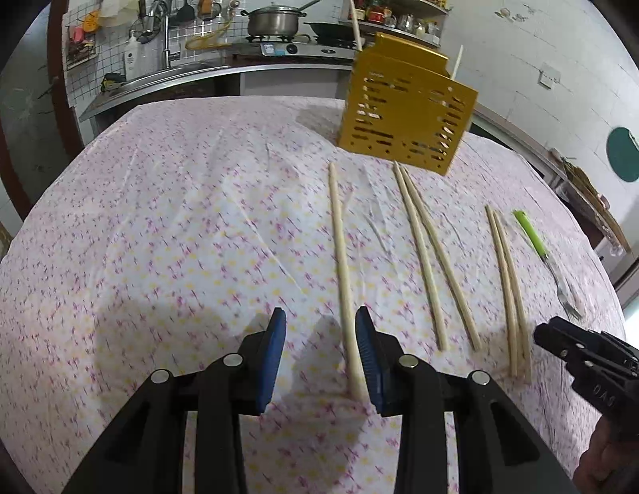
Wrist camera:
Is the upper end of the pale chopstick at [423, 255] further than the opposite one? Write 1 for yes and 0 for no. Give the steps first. Ends: upper [393, 162]; lower [443, 351]
Axis, lower to upper (right, down, forward): x=0.04, y=-0.76, z=0.64
Result: 1
